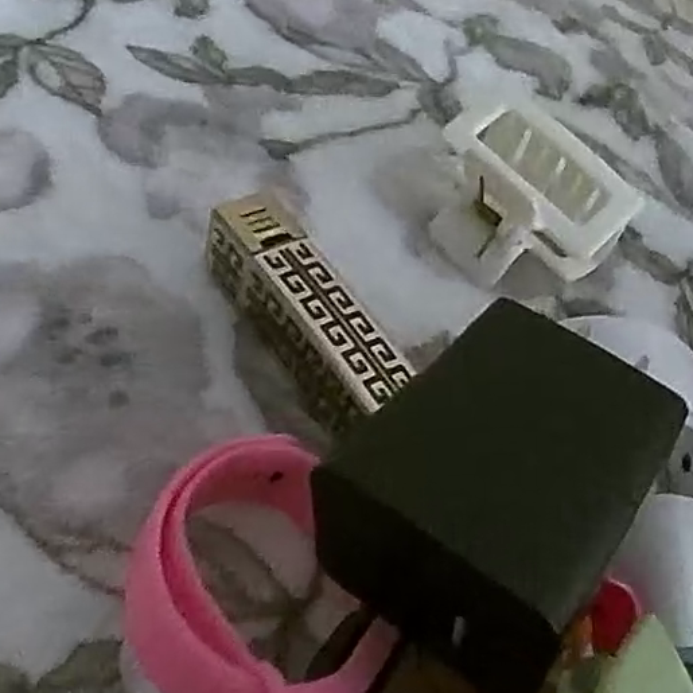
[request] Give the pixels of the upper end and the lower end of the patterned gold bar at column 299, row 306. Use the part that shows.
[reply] column 219, row 205 and column 374, row 412
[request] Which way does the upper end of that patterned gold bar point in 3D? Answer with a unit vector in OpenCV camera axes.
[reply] (-0.53, -0.75, 0.38)
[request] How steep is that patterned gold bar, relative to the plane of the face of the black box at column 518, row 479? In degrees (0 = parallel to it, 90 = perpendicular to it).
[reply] 12°
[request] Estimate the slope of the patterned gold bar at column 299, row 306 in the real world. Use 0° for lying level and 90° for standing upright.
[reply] 4°
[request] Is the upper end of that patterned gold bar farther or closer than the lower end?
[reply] farther
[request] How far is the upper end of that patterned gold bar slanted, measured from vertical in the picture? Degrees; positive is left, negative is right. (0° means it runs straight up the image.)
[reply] 37
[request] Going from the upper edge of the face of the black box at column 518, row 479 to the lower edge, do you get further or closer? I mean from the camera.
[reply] closer
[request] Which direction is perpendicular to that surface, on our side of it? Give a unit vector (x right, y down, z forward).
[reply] (0.15, -0.73, -0.67)
